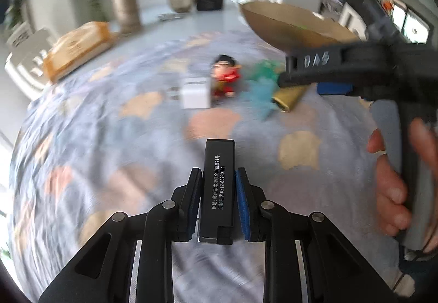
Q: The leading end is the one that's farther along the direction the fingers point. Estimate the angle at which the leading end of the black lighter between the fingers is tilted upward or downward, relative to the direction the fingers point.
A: Upward by 38°
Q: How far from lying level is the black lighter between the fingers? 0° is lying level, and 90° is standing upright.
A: 1°
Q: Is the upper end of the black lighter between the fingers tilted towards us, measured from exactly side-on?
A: No
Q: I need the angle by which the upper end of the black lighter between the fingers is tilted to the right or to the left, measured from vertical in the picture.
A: To the right by 4°
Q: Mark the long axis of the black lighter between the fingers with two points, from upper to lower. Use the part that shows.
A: (221, 139) and (214, 244)
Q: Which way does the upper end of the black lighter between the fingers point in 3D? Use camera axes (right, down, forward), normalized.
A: (0.05, -0.87, 0.49)
